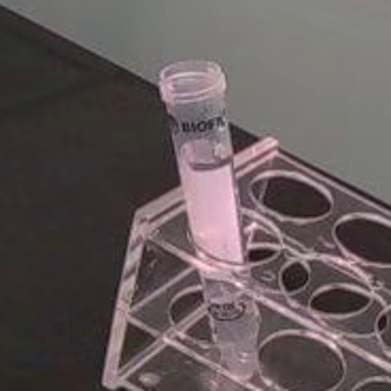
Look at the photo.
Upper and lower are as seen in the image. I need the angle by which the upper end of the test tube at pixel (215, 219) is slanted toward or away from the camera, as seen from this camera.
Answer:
31° toward the camera
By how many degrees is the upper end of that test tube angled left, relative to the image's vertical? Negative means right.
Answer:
9
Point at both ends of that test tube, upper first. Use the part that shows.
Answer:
(189, 61) and (242, 379)
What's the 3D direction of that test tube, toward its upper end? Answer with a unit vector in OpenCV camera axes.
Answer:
[-0.15, -0.87, -0.48]
